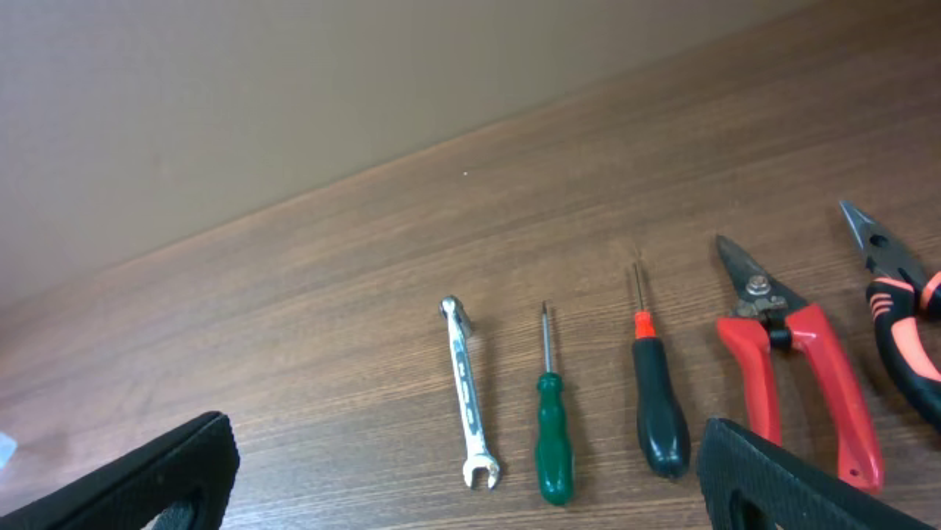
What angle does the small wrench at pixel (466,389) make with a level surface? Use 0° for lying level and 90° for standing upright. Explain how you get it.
Ends: upper (451,295); lower (483,491)
Axis, lower to upper (right, down, forward): [-0.15, -0.72, 0.67]
Up: [-0.35, -0.72, -0.60]
Result: 10°
